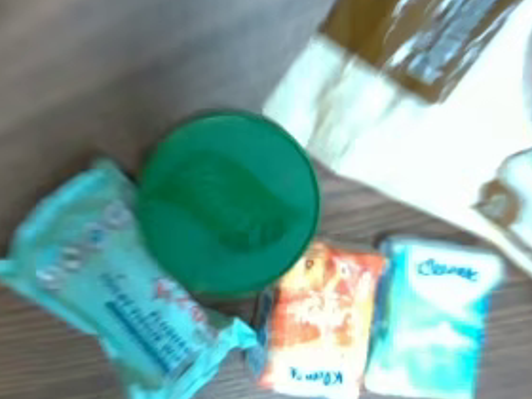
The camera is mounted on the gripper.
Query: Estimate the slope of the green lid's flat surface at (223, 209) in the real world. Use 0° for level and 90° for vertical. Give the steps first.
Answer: Normal (right, down, forward): [0.12, 0.17, -0.98]
Up: [0.11, 0.16, -0.98]
Result: 1°
